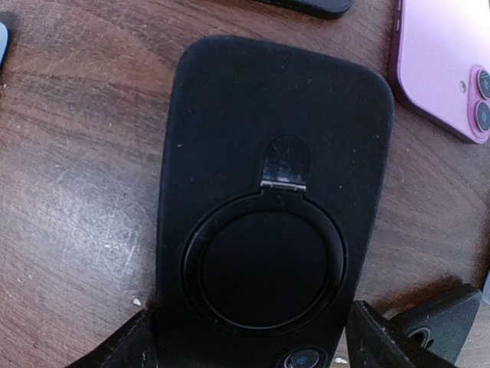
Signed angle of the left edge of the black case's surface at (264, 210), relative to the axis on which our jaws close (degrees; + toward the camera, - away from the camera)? 7
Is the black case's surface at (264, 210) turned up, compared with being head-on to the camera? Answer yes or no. No
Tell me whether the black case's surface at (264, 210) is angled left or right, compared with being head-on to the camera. Right
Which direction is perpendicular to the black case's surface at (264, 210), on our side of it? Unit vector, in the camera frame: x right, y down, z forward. [0.09, 0.12, -0.99]
